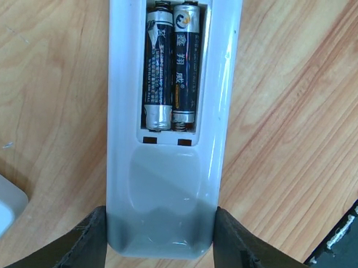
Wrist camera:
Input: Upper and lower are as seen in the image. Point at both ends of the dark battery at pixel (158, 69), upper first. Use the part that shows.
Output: (159, 1) and (156, 130)
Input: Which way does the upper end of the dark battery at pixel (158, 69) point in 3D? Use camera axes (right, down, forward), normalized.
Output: (0.04, -0.99, -0.13)
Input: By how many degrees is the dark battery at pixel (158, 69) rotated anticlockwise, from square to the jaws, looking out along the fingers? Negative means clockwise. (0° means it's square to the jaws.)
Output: -1
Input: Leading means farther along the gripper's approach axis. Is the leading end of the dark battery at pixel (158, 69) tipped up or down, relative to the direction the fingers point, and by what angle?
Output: 54 degrees up
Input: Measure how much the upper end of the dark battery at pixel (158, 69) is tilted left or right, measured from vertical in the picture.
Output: 1 degree right
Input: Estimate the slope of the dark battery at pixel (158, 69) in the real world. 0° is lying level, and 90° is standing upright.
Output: 2 degrees
